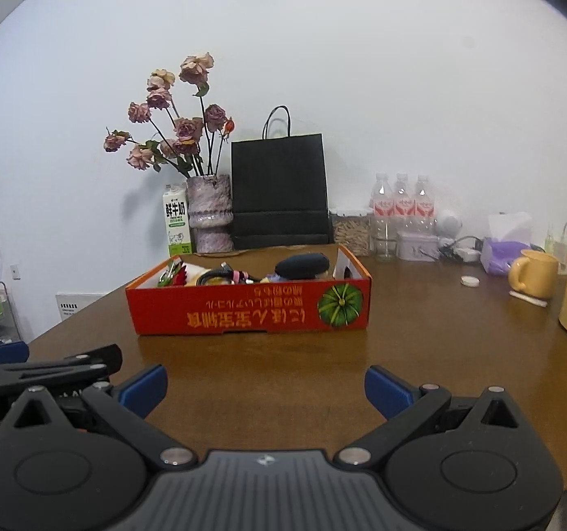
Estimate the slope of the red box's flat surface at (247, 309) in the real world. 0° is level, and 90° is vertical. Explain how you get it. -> Normal (right, down, forward): (-0.01, 0.29, -0.96)
Up: (-0.05, -0.97, -0.25)
Result: 88 degrees
